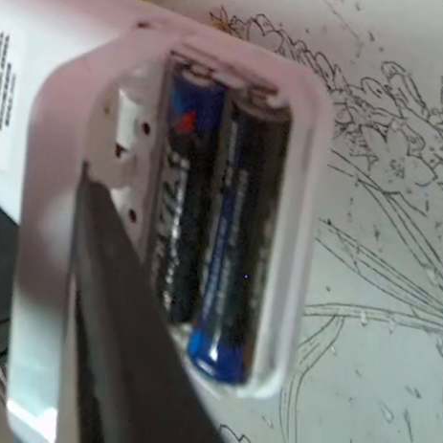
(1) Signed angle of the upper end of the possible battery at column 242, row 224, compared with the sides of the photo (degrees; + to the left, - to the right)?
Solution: -8
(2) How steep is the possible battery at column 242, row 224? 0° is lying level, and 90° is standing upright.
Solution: 10 degrees
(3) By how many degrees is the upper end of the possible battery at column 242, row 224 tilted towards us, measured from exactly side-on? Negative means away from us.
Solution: 25
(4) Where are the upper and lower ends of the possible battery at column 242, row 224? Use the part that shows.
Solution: column 261, row 88 and column 220, row 382
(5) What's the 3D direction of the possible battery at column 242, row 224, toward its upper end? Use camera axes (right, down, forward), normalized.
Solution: x=0.20, y=-0.88, z=-0.42
